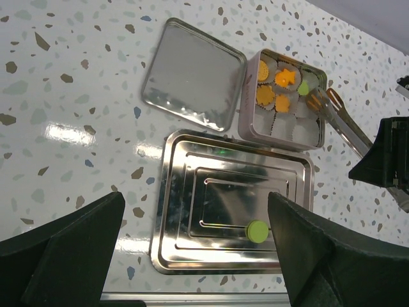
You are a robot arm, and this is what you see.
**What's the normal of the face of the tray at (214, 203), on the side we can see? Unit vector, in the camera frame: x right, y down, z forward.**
[0.37, -0.11, -0.92]

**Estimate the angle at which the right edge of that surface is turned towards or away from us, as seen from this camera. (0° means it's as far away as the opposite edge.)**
Away from us by 24°.

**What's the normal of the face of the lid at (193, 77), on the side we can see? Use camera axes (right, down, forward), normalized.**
[0.36, -0.11, -0.92]

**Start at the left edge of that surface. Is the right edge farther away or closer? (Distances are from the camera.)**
Farther away.

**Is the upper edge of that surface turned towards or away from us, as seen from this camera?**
Away from us.

